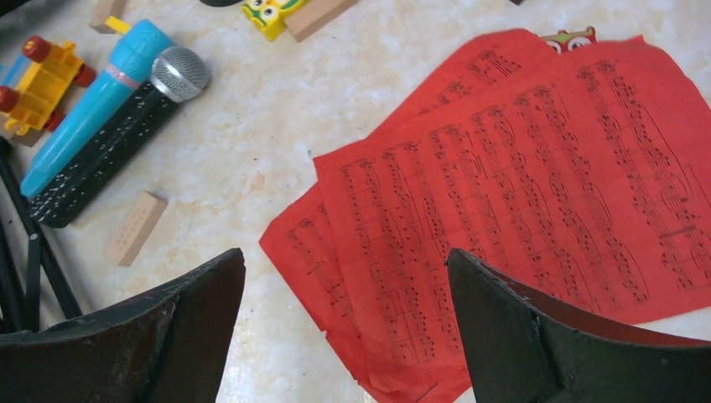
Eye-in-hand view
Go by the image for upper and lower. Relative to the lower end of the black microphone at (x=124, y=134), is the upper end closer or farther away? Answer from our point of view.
Closer
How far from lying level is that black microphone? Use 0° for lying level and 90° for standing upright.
4 degrees
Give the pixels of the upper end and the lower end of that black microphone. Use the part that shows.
(x=199, y=56) and (x=39, y=222)
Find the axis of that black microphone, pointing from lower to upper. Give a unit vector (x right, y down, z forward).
[0.73, -0.68, -0.08]
